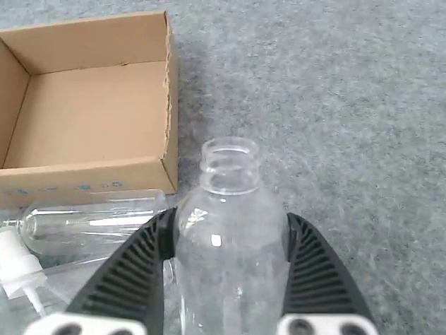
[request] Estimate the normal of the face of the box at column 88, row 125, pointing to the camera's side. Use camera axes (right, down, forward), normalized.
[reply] [-0.09, -0.52, -0.85]
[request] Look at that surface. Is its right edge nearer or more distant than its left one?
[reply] Nearer.
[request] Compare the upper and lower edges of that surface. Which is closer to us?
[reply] Lower.
